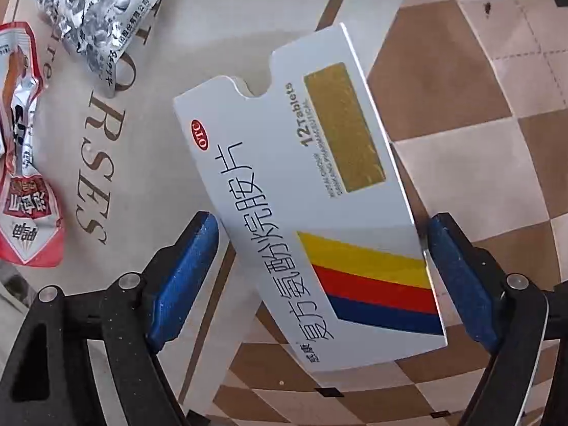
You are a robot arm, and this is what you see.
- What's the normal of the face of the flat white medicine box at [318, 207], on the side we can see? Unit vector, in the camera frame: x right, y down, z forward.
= [-0.28, 0.41, -0.87]
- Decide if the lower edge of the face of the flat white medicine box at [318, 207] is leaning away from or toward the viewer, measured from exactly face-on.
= away
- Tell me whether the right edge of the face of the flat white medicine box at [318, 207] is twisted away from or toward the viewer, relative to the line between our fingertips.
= toward
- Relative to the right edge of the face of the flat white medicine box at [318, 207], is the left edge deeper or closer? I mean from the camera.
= deeper
